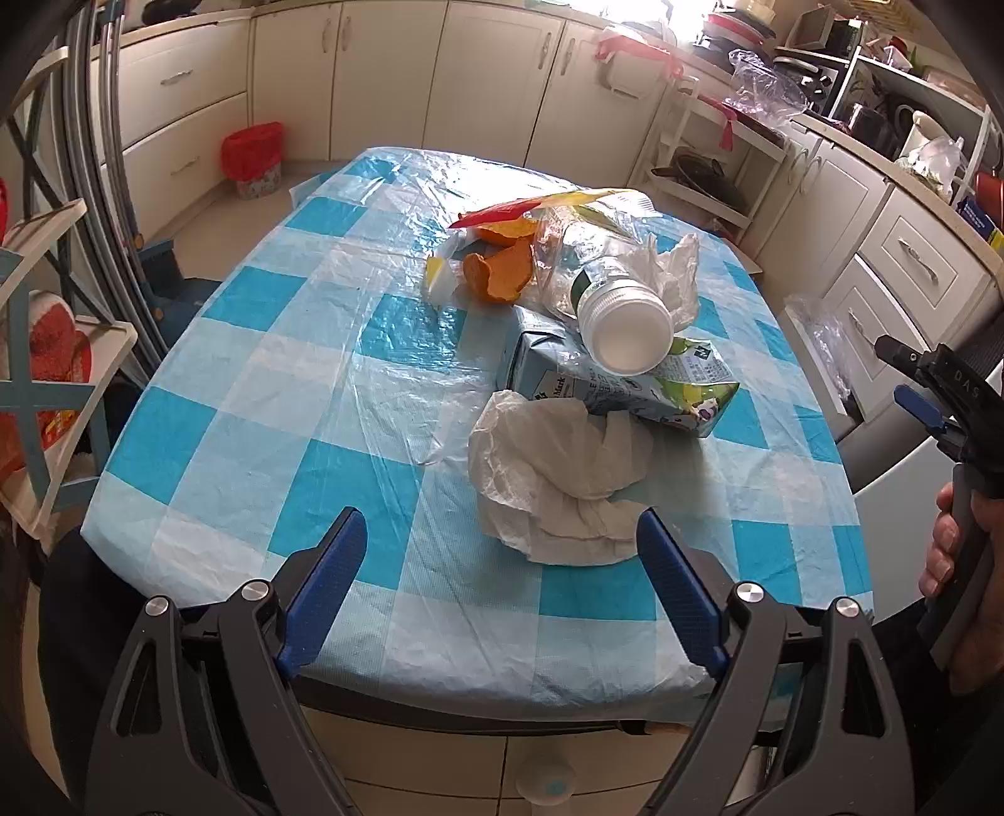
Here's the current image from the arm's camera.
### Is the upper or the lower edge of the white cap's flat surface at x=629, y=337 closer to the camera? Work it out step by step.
Normal (right, down, forward): x=-0.02, y=0.56, z=-0.83
Result: The upper edge.

